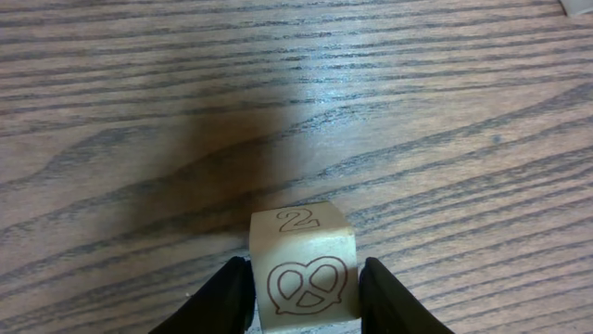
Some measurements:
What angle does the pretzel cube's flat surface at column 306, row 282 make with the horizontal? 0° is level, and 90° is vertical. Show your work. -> Normal (right, down, forward): x=0.09, y=0.06, z=-0.99
Up: x=0.10, y=0.15, z=-0.98
Result: 5 degrees
